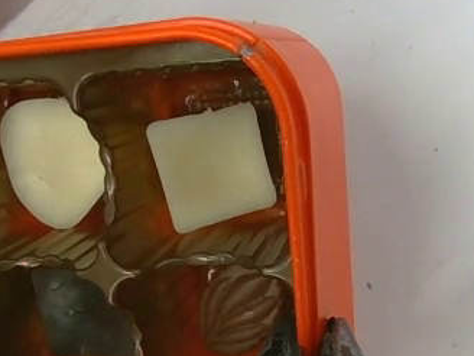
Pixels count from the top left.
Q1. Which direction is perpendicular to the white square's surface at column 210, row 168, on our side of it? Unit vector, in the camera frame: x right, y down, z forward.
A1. x=-0.17, y=0.18, z=-0.97

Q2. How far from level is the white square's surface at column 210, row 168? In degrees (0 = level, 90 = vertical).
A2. 12 deg

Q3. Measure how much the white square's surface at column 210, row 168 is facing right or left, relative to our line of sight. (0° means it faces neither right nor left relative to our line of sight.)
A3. 12 deg left

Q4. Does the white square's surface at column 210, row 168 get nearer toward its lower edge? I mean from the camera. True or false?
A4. false

